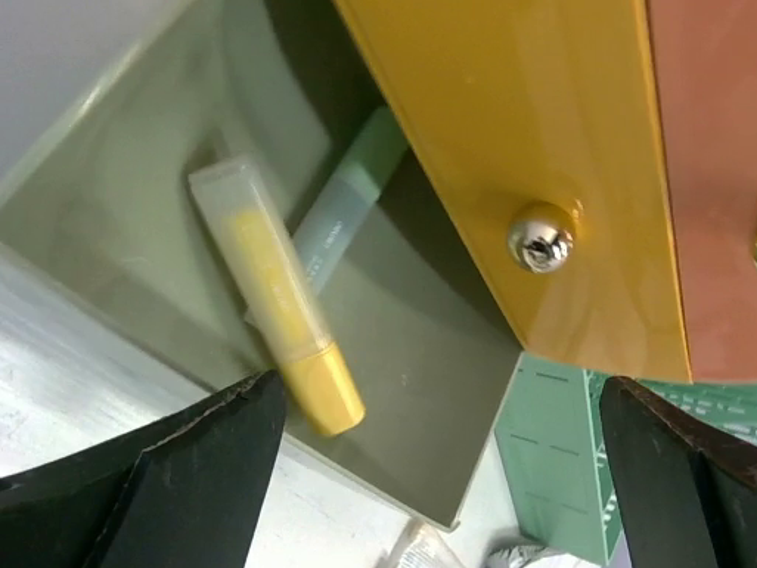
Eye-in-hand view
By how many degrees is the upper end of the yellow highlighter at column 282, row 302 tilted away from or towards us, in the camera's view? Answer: towards by 15 deg
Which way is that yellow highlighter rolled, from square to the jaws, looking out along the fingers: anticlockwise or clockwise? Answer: anticlockwise
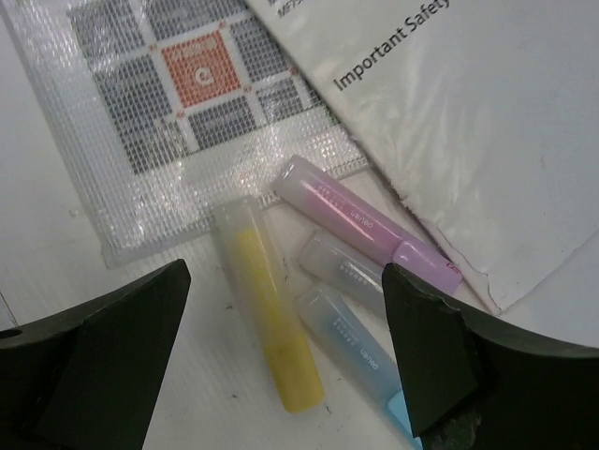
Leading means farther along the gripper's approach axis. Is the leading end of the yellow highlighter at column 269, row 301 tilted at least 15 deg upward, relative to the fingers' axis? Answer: yes
